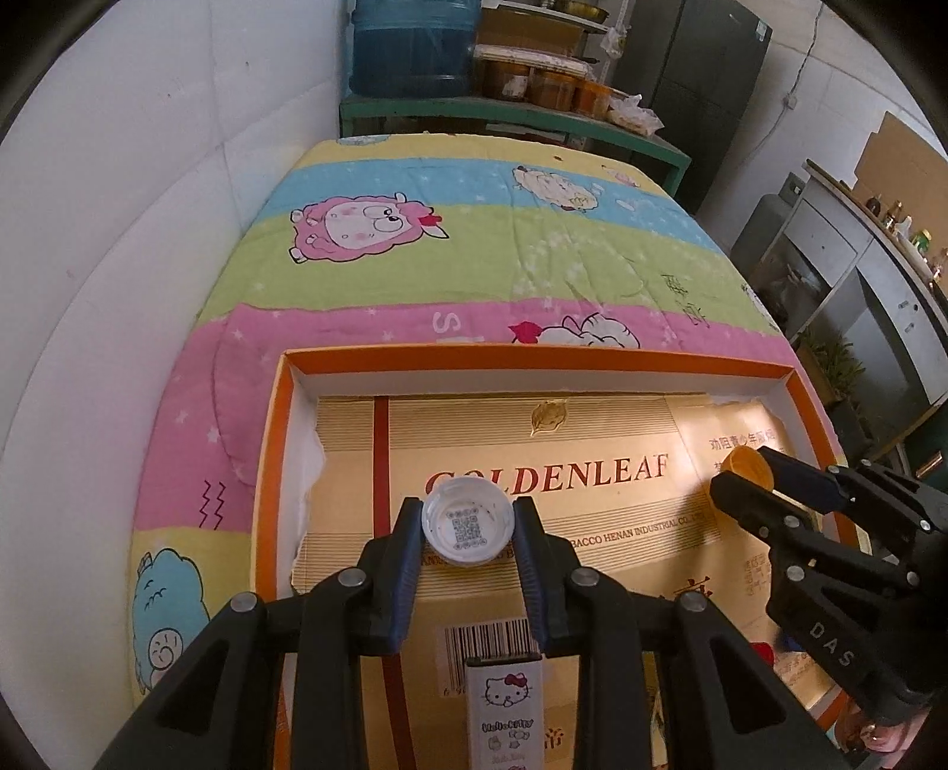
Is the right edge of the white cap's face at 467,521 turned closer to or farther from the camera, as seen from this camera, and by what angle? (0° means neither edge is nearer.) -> Farther by 5 deg.
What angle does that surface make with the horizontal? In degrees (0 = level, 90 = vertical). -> 12 deg.
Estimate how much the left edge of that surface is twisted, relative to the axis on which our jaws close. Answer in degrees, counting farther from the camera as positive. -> -5
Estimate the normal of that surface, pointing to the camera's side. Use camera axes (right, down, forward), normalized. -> x=0.11, y=-0.42, z=-0.90
